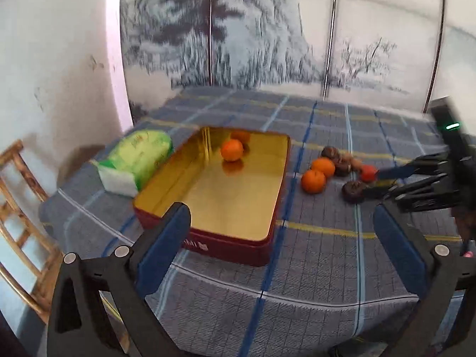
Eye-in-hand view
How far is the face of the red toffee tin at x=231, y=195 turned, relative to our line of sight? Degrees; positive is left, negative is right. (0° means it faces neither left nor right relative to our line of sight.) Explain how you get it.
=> Normal (right, down, forward): x=-0.03, y=-0.77, z=-0.64
Result: 4
